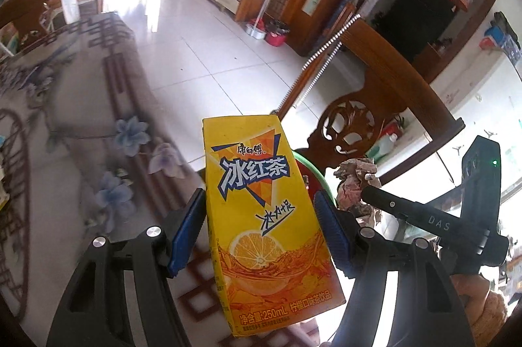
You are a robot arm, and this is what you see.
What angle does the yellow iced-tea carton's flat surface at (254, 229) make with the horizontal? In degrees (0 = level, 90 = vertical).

11 degrees

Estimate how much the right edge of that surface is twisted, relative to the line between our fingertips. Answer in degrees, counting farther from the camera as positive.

7

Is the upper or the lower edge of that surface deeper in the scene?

upper

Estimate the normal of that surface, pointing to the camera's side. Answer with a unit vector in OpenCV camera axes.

x=0.14, y=-0.46, z=-0.88

